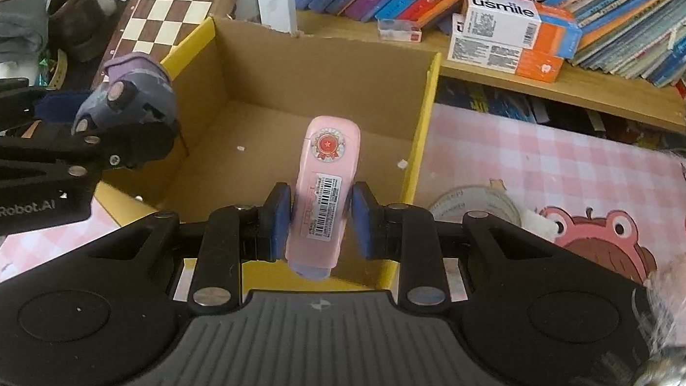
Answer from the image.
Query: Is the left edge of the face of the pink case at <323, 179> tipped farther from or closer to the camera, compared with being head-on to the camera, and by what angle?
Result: Farther by 3 degrees
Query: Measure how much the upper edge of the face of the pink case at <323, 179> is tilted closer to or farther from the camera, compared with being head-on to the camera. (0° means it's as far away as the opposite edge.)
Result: Closer by 4 degrees
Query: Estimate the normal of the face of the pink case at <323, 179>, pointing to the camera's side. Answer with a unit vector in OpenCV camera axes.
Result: [0.00, 0.10, -0.99]
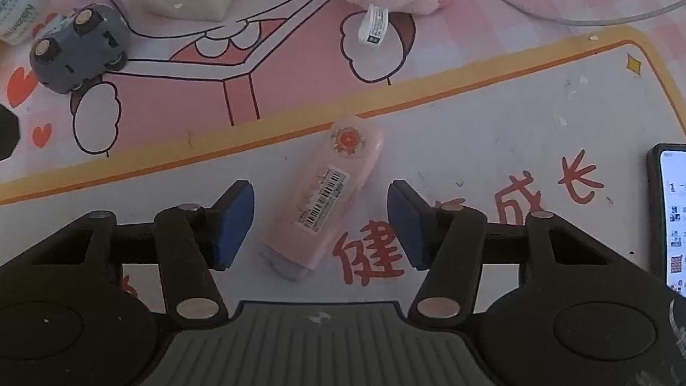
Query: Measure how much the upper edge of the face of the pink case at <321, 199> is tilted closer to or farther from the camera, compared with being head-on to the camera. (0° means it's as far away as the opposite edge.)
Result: Farther by 7 degrees
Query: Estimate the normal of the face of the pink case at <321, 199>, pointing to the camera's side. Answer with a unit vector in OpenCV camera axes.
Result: [-0.04, -0.13, -0.99]
